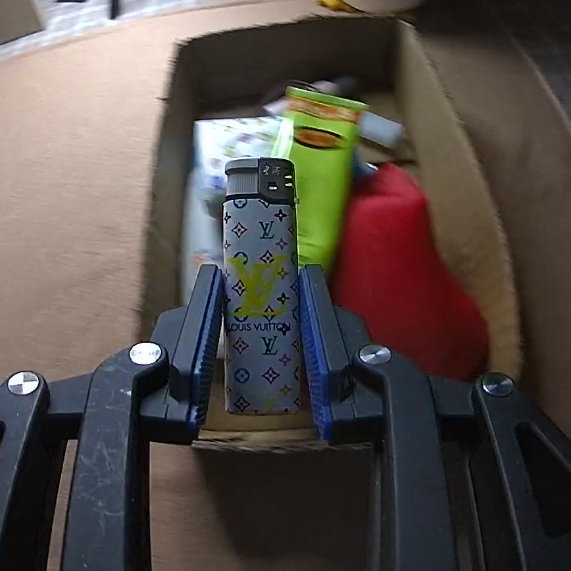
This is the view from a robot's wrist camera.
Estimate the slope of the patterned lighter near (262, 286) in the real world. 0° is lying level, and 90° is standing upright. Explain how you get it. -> Ends: upper (261, 157); lower (262, 413)
Axis, lower to upper (right, down, forward): (-0.02, -0.98, 0.18)
Up: (-0.08, -0.32, -0.94)
Result: 9 deg.
